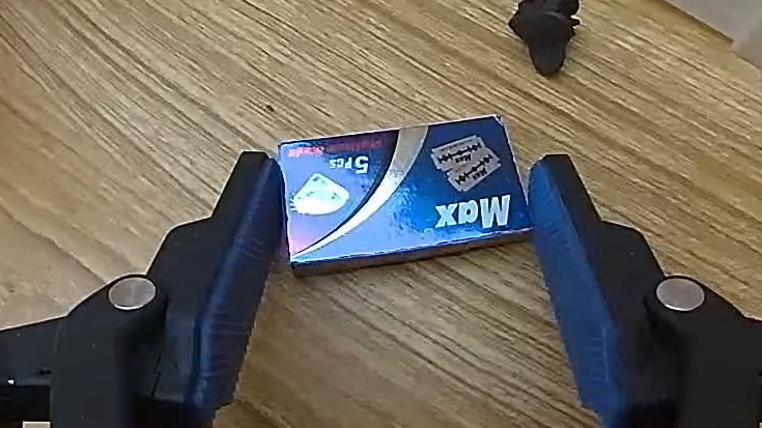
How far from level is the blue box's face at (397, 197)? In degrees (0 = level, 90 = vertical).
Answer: 5 degrees.
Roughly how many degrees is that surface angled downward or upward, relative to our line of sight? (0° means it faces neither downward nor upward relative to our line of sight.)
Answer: 18 degrees up.
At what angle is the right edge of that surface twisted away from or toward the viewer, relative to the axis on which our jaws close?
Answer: 1 degree away.
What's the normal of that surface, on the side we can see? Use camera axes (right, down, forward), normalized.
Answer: (0.00, -0.28, -0.96)
